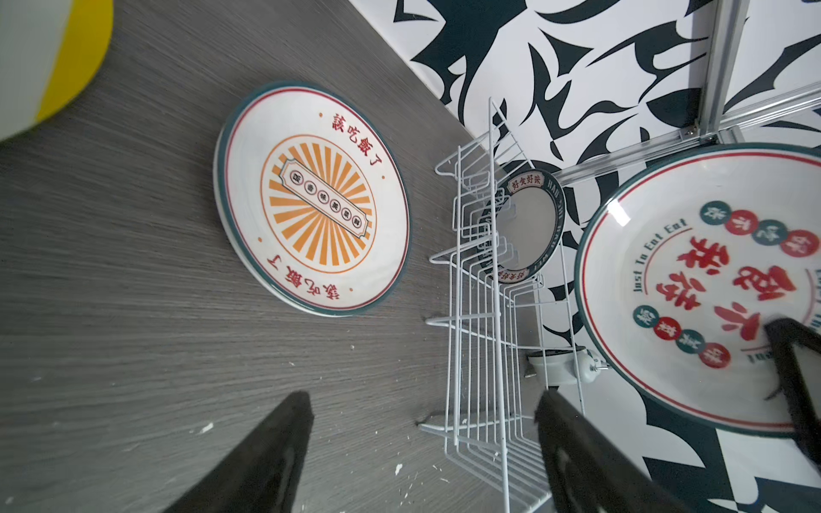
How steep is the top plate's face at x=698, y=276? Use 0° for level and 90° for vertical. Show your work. Normal (right, down, forward): [-0.56, -0.02, -0.83]
Up: [0.77, -0.18, -0.61]
Result: 86°.
